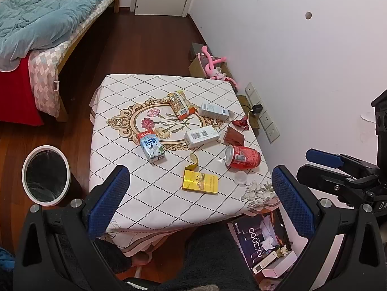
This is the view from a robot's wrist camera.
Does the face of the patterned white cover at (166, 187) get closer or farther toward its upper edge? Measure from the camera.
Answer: Farther
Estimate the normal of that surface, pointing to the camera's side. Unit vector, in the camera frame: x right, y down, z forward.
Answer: x=0.26, y=-0.49, z=-0.83
